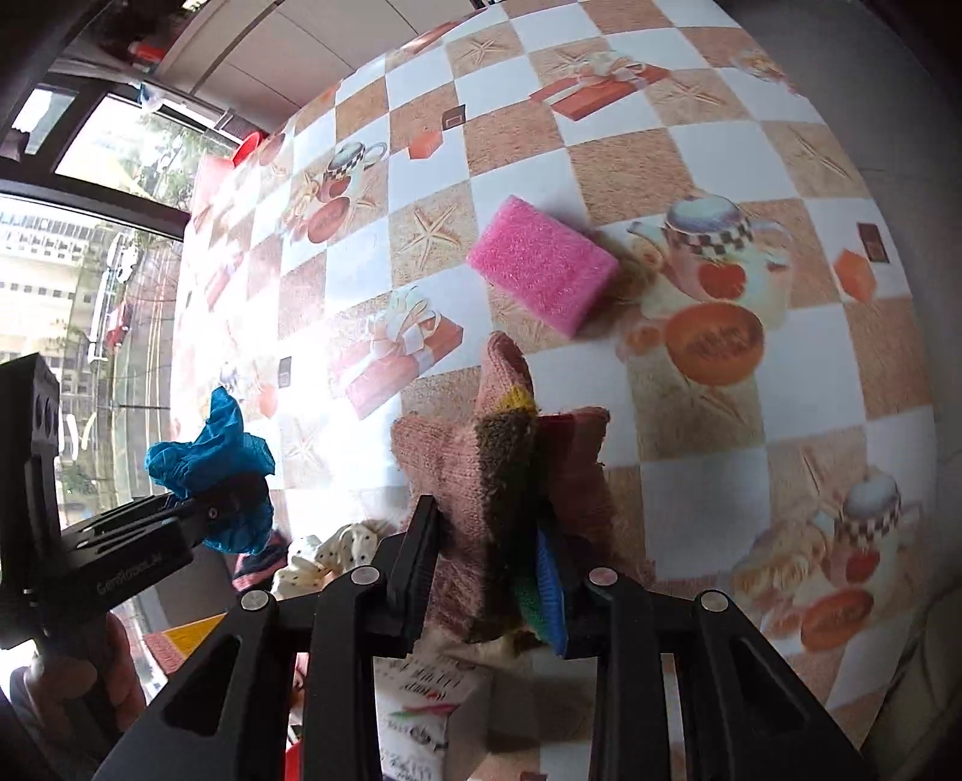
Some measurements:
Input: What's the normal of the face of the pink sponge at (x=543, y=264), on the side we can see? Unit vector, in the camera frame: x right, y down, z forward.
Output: (-0.45, 0.05, -0.89)
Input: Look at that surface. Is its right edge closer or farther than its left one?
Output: Closer.
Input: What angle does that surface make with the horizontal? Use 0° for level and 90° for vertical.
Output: 8 degrees.
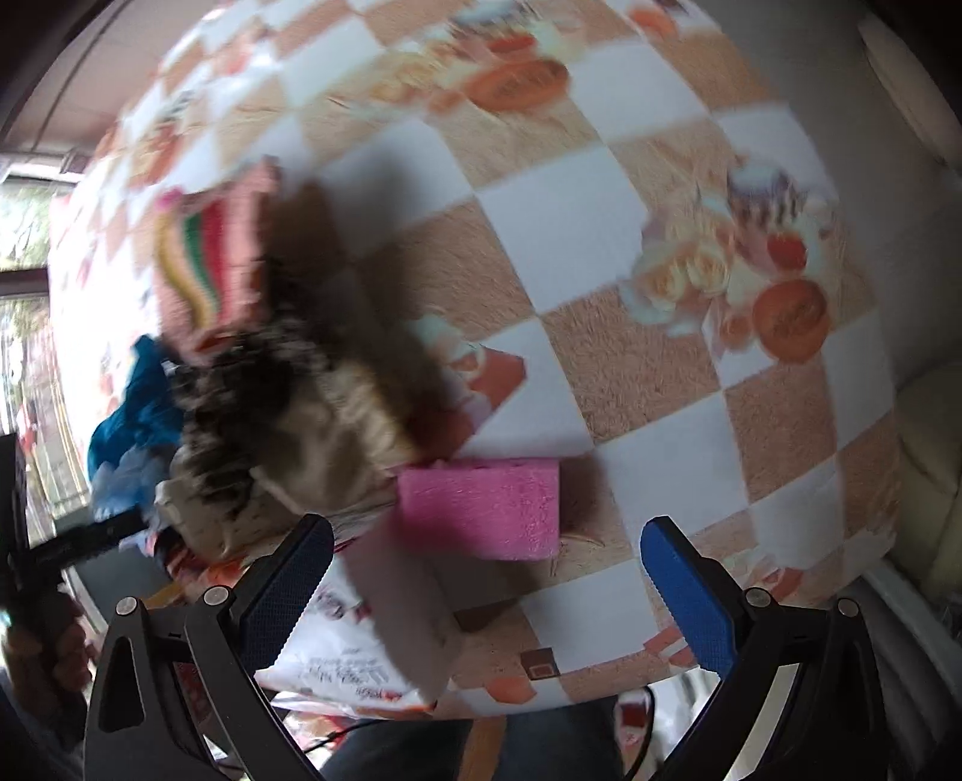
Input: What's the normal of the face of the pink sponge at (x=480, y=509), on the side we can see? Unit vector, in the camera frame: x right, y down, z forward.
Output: (-0.19, 0.08, -0.98)
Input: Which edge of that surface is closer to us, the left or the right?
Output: Right.
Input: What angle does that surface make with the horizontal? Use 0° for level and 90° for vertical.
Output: 3 degrees.
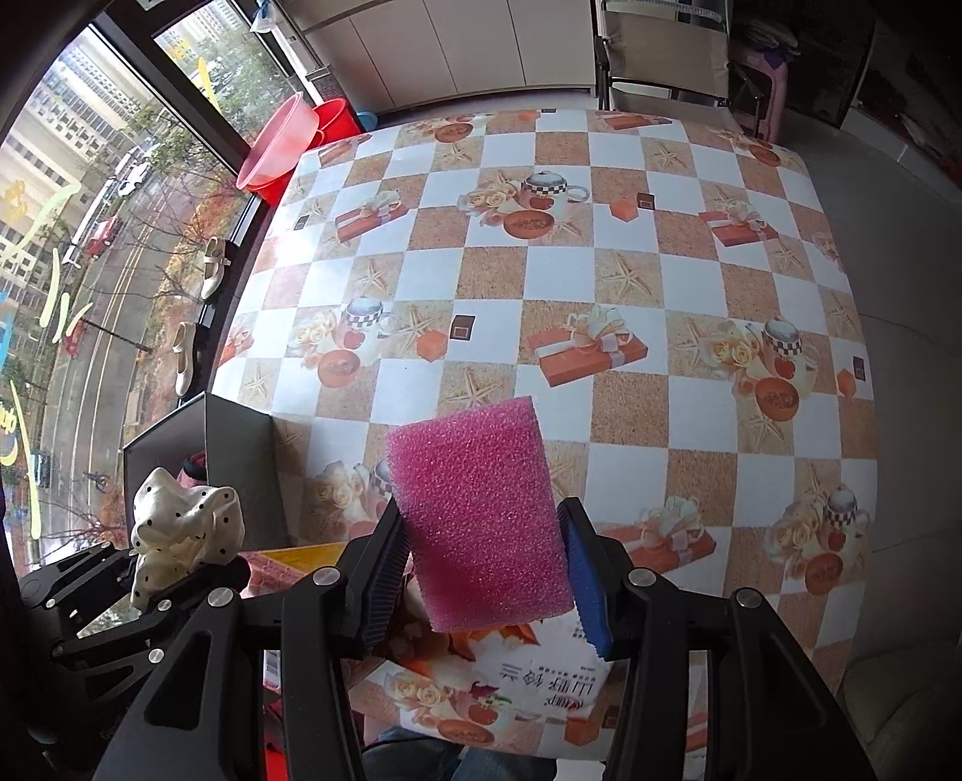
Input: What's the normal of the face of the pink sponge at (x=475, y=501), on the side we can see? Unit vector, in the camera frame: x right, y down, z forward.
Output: (-0.15, -0.09, -0.98)
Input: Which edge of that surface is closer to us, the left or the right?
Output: Right.
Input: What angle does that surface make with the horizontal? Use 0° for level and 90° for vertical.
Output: 11 degrees.
